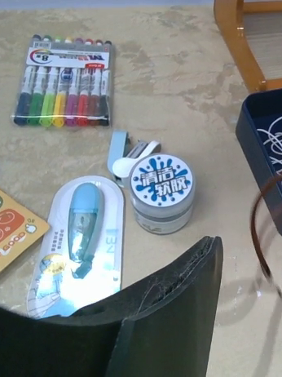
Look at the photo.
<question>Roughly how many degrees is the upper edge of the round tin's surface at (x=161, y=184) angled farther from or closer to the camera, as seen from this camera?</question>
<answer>27° farther from the camera</answer>
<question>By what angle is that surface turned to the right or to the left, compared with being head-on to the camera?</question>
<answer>2° to the left</answer>
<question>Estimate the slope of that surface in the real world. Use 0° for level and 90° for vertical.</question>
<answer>0°</answer>
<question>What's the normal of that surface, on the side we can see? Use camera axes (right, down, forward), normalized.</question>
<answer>[-0.08, -0.44, -0.89]</answer>
